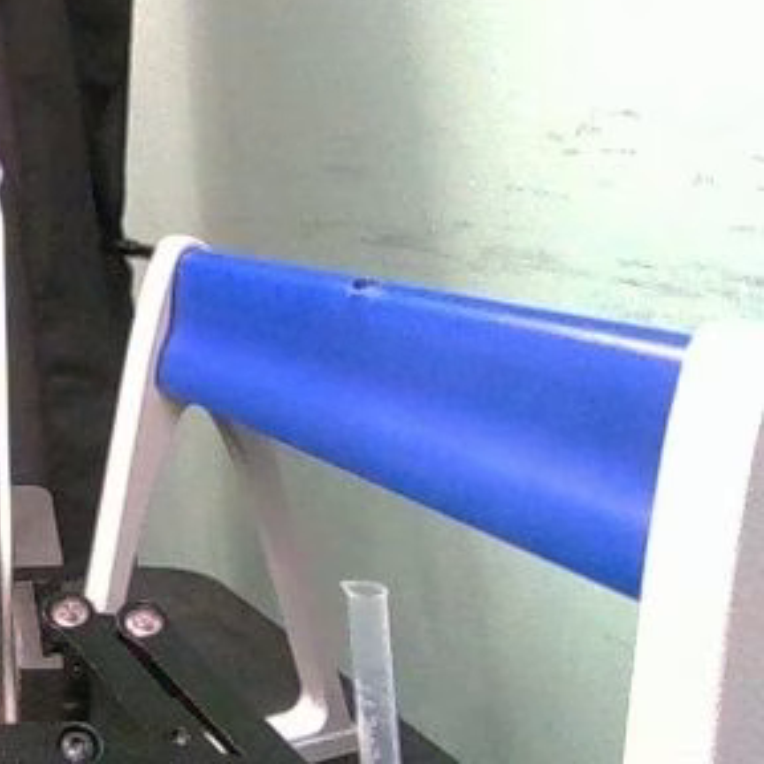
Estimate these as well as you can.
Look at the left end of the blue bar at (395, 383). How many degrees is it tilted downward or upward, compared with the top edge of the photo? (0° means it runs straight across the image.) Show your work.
Ends: left (167, 302); right (675, 482)
Result: 20° upward
